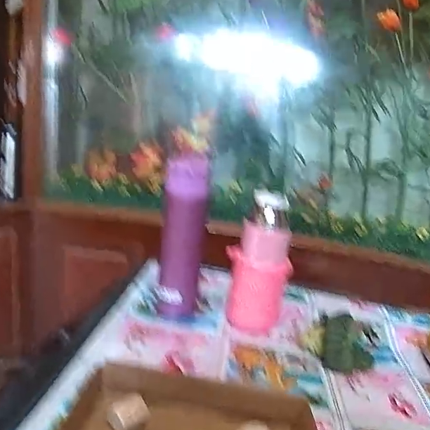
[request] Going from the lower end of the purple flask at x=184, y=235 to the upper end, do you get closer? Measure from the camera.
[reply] yes
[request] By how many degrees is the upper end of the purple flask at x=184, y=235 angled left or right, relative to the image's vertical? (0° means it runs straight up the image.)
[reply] right by 5 deg
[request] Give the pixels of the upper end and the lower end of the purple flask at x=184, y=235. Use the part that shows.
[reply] x=189, y=152 and x=174, y=318
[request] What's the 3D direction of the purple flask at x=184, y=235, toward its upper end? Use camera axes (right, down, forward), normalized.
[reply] [0.11, -0.98, -0.14]
